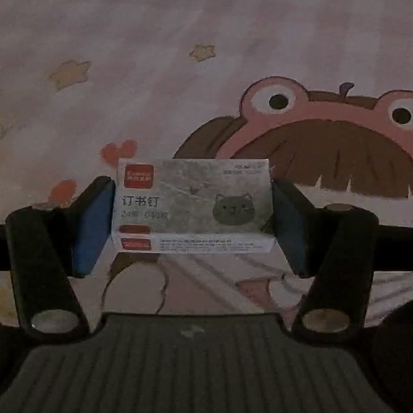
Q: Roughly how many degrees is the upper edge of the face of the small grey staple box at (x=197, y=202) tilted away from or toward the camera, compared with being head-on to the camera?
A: away from the camera by 27°
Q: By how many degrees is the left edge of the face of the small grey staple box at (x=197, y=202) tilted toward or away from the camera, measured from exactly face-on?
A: toward the camera by 1°
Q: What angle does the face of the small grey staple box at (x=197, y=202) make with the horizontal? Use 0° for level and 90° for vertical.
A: 9°
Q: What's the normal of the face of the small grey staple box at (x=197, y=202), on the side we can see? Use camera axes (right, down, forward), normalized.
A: x=0.02, y=-0.45, z=-0.89
